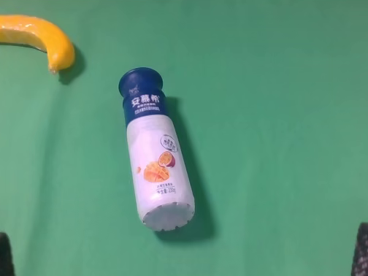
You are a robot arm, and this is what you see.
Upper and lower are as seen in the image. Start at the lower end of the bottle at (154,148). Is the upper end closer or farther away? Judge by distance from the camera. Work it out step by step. Ends: upper (138,67); lower (170,230)
Axis, lower to upper (right, down, forward): x=-0.19, y=-0.75, z=0.63
Result: Farther away.
